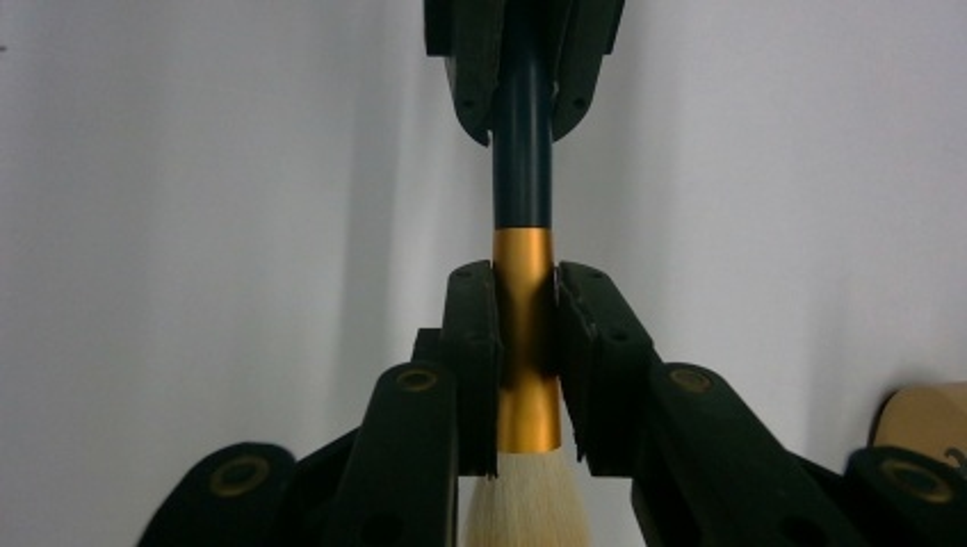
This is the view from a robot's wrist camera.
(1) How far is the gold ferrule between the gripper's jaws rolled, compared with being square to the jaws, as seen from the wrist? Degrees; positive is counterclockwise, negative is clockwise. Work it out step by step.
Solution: Ends: upper 524,228; lower 528,452
Axis, lower to upper (right, down, forward): x=-0.02, y=-1.00, z=-0.03
Fingers: x=-0.01, y=-0.31, z=0.95
Result: 2
